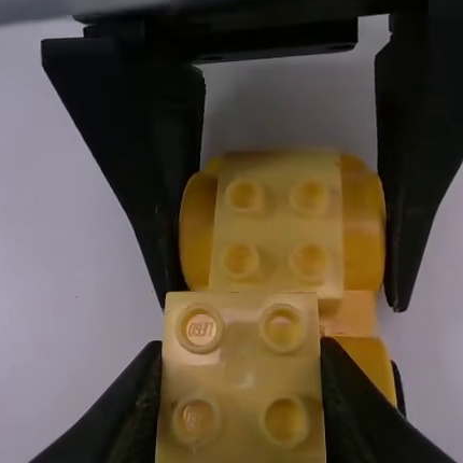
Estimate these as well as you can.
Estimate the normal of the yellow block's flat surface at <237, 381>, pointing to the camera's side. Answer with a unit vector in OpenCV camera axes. [-0.10, -0.30, -0.95]
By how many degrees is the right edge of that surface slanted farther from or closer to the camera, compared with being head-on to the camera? 5° closer
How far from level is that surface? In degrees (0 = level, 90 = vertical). 1°
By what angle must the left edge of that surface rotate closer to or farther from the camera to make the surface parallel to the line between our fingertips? turn it 4° closer to the camera
